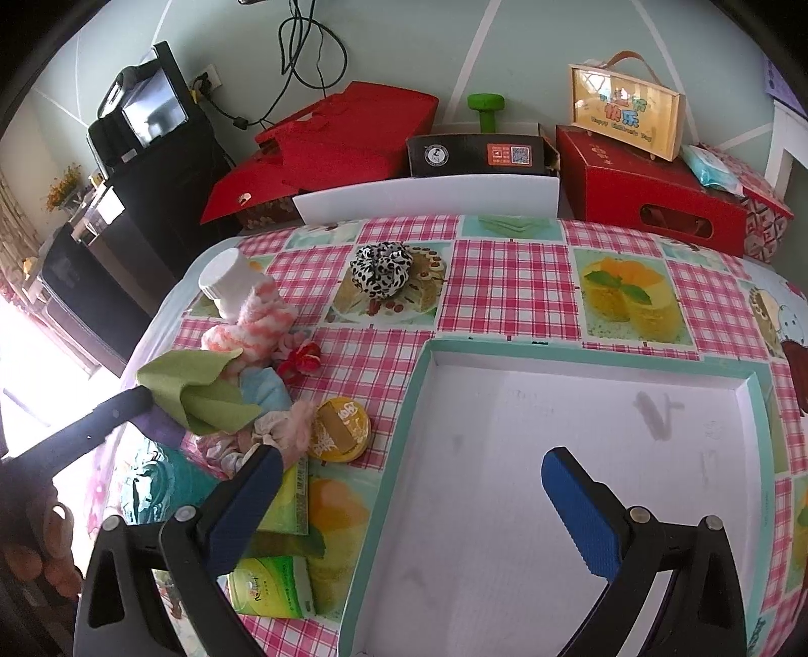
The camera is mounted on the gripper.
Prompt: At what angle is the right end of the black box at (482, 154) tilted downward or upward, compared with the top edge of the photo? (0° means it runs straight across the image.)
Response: Downward by 1°

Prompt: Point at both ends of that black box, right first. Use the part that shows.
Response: (556, 158) and (407, 157)

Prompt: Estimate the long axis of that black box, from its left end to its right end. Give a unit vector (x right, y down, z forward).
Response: (0.98, 0.01, -0.21)

